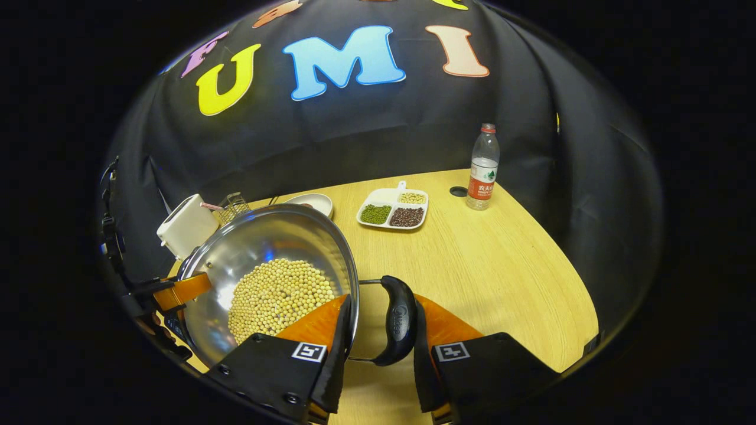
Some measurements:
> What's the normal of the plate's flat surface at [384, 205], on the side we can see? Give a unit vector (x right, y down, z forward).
[-0.18, -0.75, -0.63]
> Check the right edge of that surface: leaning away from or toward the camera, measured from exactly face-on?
Toward
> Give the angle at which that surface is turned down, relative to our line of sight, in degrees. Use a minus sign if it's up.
-52
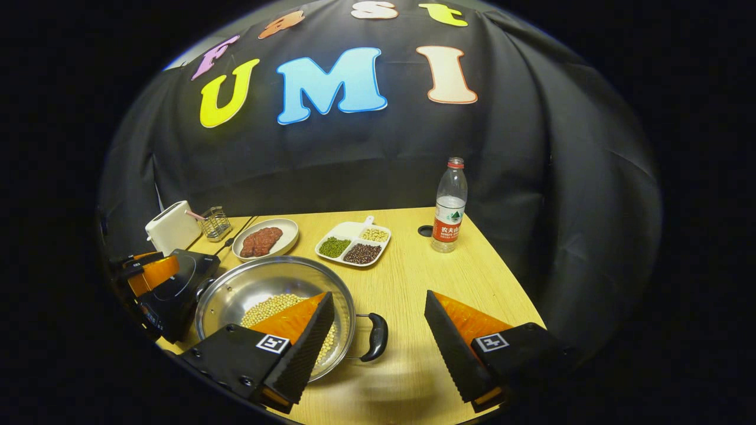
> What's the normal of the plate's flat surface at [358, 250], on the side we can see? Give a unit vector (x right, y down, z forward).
[-0.10, -0.85, -0.52]
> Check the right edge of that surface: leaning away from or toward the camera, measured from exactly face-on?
Toward
